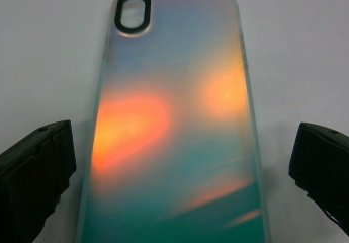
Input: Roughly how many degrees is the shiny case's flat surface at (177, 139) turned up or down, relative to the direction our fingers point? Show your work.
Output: Normal (right, down, forward): [0.05, -0.37, -0.93]
Fingers: [-0.05, -0.30, 0.95]
Result: Up by 39°.
